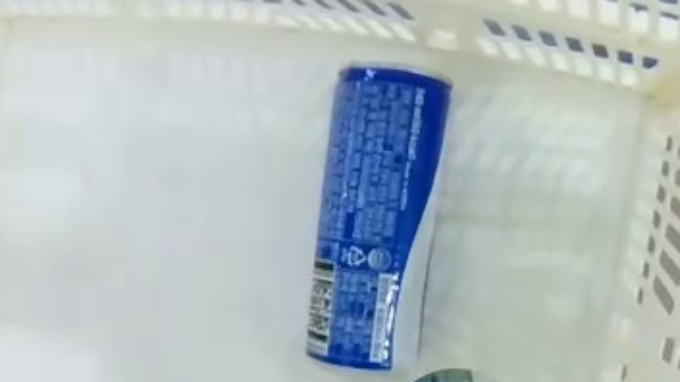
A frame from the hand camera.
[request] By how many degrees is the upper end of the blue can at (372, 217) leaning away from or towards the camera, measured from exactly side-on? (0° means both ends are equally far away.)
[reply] Away from the camera by 4 deg.
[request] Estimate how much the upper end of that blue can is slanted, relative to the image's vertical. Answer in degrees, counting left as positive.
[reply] -10
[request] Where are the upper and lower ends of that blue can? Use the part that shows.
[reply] (399, 68) and (348, 367)
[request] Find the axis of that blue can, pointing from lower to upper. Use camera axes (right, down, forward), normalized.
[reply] [0.17, -0.98, 0.09]
